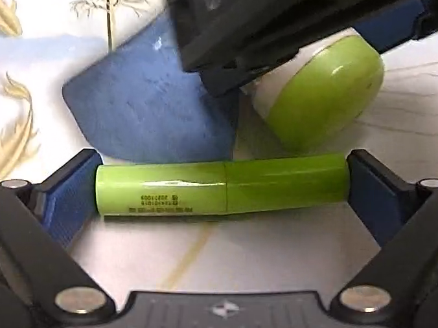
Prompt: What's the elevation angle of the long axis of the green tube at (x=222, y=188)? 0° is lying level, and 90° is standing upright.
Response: 6 degrees

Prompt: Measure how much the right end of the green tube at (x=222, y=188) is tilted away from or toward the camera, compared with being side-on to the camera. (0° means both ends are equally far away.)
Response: 4 degrees away

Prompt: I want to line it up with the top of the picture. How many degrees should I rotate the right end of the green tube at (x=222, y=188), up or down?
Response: turn it 4 degrees down

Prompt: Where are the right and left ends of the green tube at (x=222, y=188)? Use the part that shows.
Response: (x=349, y=176) and (x=95, y=193)

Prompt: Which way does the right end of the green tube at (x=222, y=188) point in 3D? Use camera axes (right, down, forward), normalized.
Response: [1.00, -0.06, 0.06]

